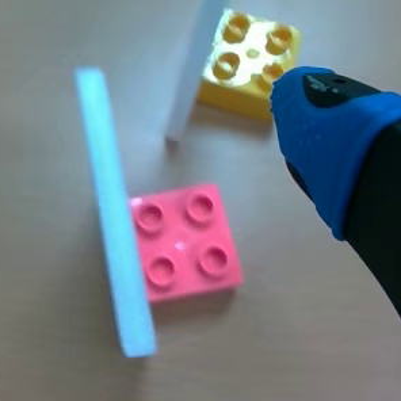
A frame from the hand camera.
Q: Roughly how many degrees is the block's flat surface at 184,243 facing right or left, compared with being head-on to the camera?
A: Right by 5°.
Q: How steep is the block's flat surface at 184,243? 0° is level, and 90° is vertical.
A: 5°.
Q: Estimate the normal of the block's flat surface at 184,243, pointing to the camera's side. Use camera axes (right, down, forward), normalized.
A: [0.12, -0.15, -0.98]
